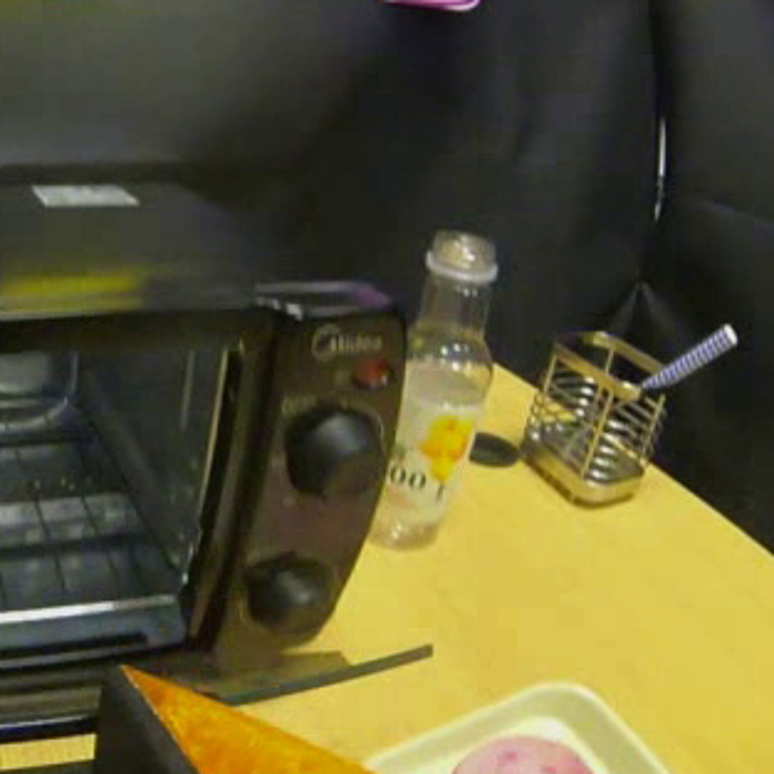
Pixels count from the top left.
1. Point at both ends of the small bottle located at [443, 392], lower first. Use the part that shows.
[404, 549] and [464, 234]
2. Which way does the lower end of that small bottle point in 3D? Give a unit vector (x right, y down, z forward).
x=-0.16, y=0.97, z=0.18
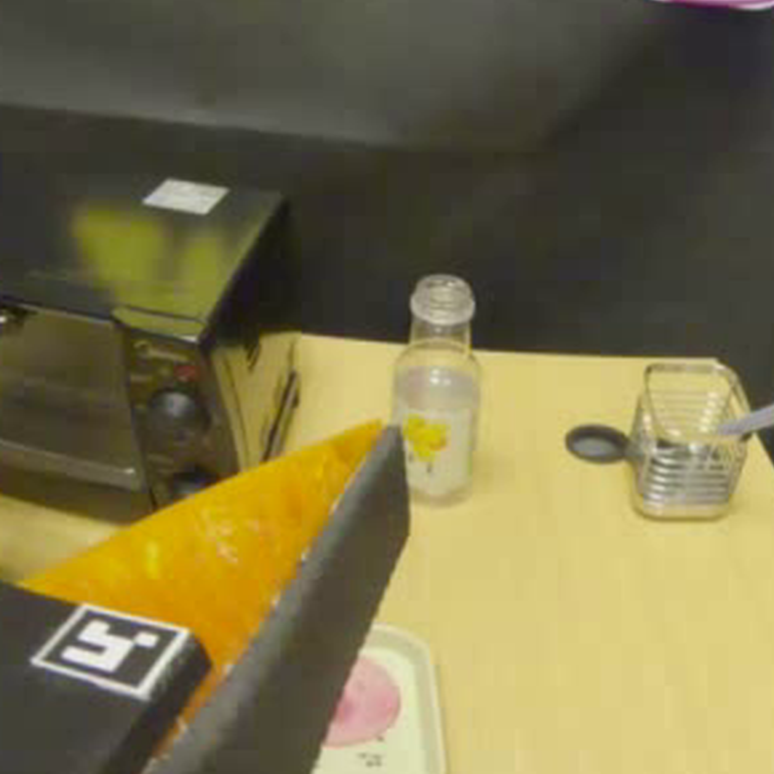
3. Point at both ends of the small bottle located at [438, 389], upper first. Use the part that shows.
[441, 276] and [437, 500]
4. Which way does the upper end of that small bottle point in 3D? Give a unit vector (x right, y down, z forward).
x=0.02, y=-0.91, z=-0.41
